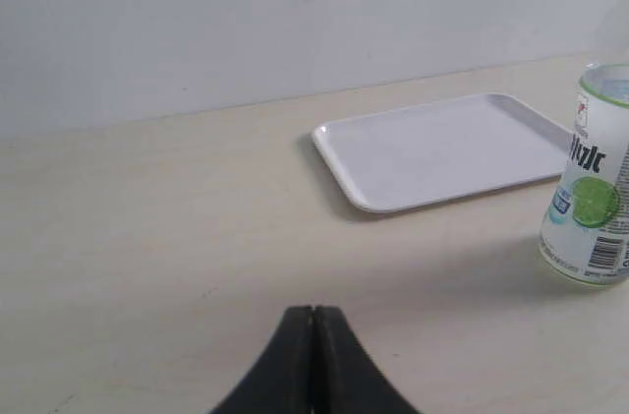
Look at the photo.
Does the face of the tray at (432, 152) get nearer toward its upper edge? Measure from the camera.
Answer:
no
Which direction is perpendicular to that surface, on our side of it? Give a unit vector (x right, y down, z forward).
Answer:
(-0.06, -0.82, -0.58)
